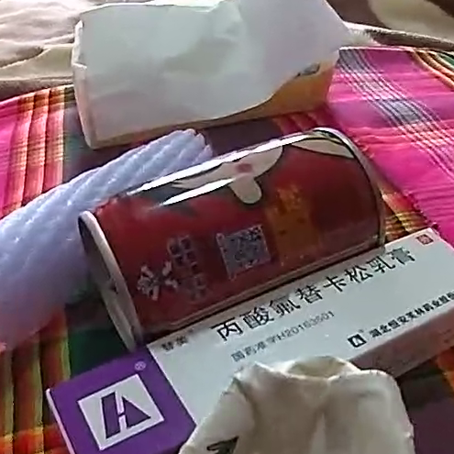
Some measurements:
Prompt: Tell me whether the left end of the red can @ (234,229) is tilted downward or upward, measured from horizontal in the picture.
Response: down

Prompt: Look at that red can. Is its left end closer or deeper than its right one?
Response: closer

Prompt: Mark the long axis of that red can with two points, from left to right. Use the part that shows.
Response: (99,292) and (372,173)

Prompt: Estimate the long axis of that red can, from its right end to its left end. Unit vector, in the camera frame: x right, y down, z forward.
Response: (-0.87, 0.38, -0.33)

